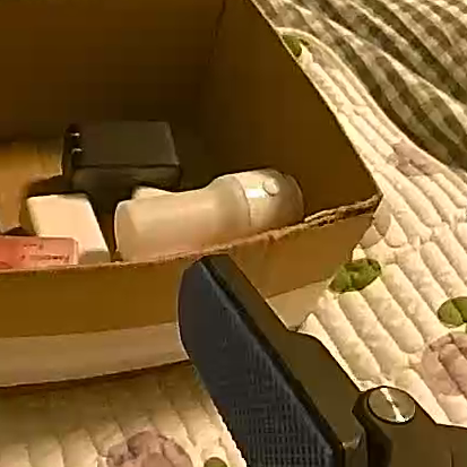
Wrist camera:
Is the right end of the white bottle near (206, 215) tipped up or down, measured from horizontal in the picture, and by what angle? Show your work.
Ends: right (300, 190); left (111, 238)
Result: 15° up.
